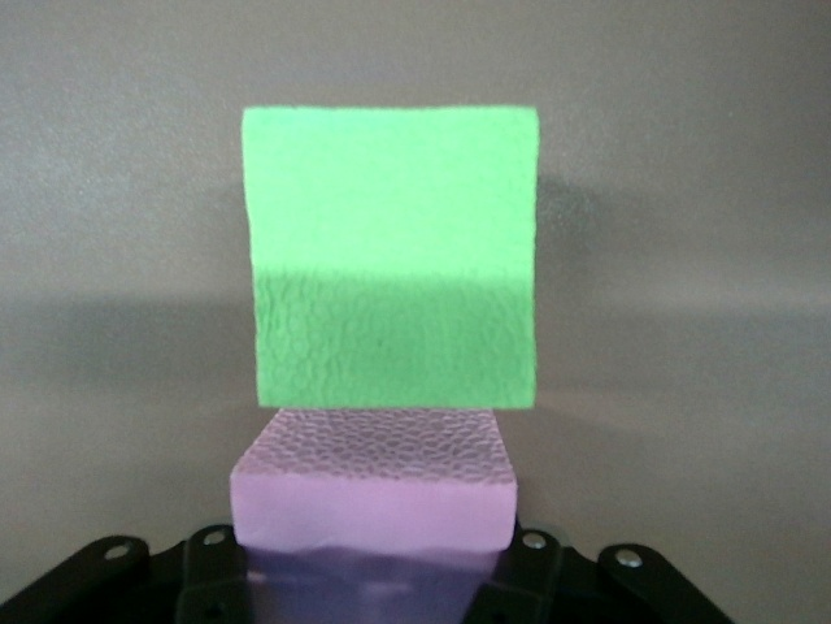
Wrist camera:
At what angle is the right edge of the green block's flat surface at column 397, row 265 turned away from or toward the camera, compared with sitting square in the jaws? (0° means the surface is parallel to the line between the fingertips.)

toward the camera by 1°

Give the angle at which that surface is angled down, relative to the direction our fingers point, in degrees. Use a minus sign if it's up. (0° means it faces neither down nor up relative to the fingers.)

6

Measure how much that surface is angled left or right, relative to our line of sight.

left by 4°

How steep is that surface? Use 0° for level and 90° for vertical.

3°

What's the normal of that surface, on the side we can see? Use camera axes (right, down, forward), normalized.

(-0.03, 0.18, -0.98)

